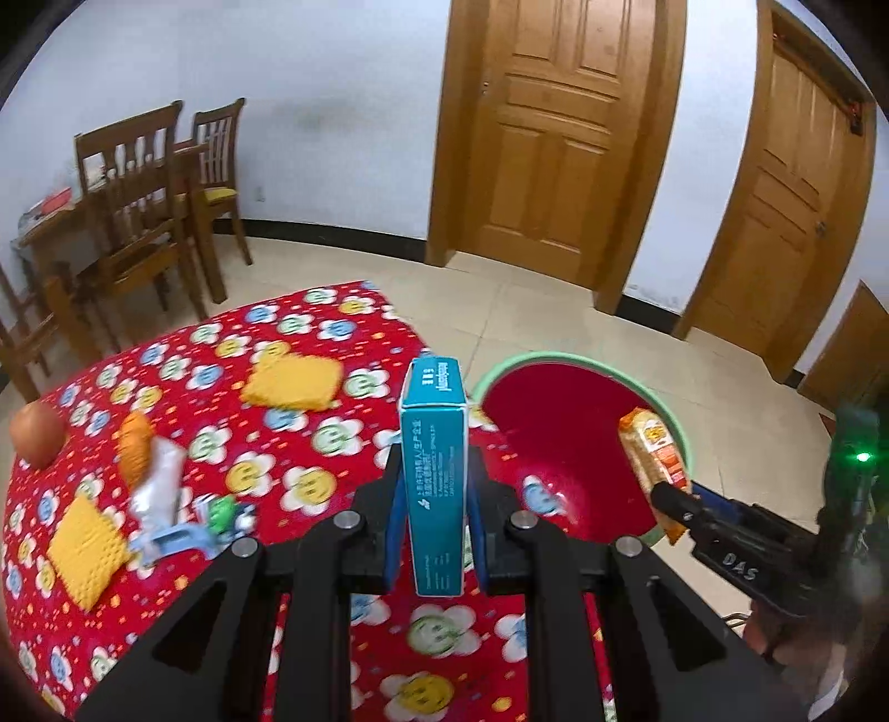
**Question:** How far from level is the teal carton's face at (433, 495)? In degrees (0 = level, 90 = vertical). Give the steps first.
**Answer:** Normal (right, down, forward): x=-0.01, y=0.22, z=-0.97
Up: x=0.08, y=-0.75, z=-0.66
Result: 62°

